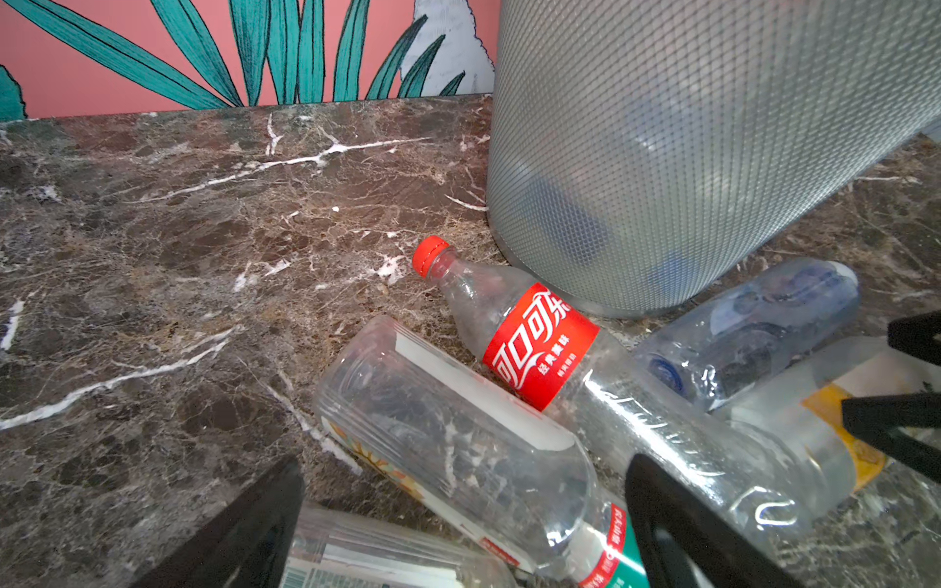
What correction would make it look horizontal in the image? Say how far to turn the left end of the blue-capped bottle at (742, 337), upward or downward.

Turn it upward by 31°.

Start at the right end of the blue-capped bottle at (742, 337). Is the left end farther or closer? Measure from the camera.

Closer.

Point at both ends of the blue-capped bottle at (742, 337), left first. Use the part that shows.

(656, 387) and (853, 271)

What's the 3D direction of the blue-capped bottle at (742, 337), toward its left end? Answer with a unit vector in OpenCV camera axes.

(-0.90, 0.35, -0.26)

